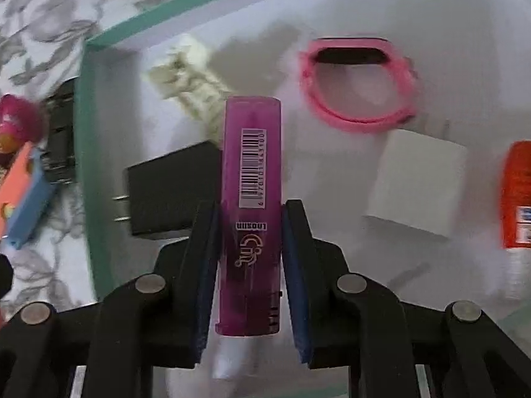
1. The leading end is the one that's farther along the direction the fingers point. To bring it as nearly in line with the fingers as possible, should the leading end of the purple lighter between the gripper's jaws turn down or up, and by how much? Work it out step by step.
Ends: upper 249,96; lower 248,336
Axis, lower to upper (right, down, forward): x=0.00, y=-1.00, z=0.07
Fingers: x=-0.05, y=-0.47, z=0.88
Result: turn it down by 58°
